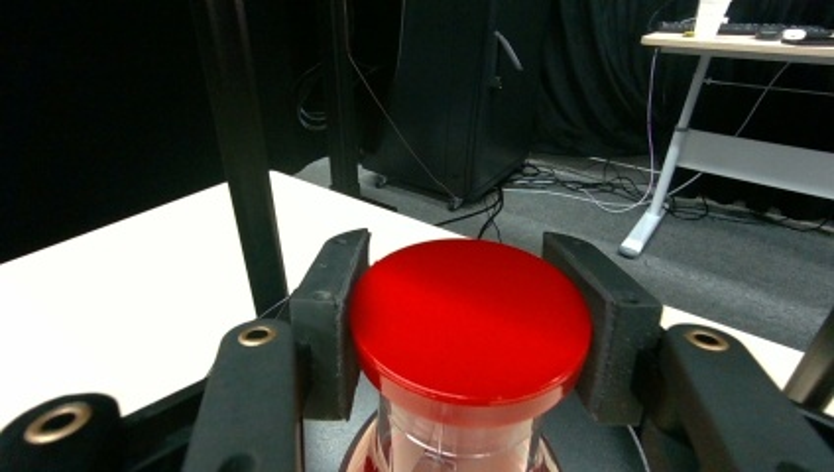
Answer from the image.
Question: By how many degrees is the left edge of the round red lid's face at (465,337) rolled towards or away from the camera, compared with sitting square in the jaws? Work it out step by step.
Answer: Normal (right, down, forward): [0.01, -0.85, -0.52]
Line between the fingertips: [1.00, 0.01, 0.01]
Result: 0°.

